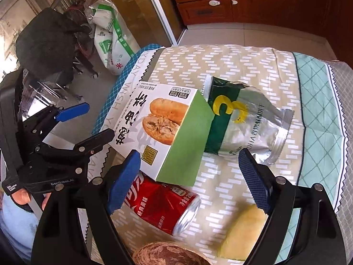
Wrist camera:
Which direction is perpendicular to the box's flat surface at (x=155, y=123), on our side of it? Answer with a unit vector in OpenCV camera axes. x=-0.42, y=-0.33, z=-0.84
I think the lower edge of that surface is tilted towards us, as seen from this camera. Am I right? Yes.
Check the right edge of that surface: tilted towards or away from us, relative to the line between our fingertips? Towards.
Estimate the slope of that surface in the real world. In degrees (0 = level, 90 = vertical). 6 degrees.
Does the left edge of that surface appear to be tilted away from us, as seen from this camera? Yes.
